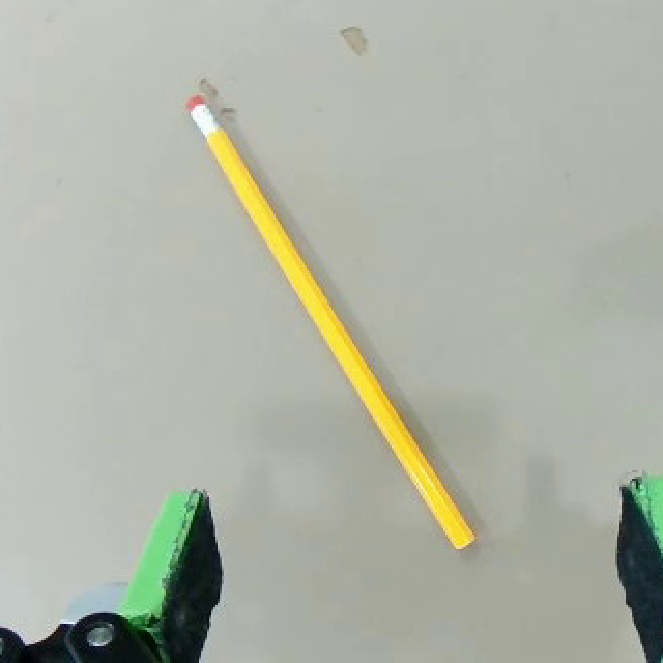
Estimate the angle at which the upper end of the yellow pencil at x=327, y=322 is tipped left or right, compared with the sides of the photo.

left by 31 degrees

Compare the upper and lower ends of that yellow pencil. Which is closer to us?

the lower end

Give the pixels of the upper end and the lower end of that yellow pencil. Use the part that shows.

x=193, y=97 and x=466, y=545

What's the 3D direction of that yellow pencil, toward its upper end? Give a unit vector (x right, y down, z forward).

[-0.51, -0.84, 0.17]

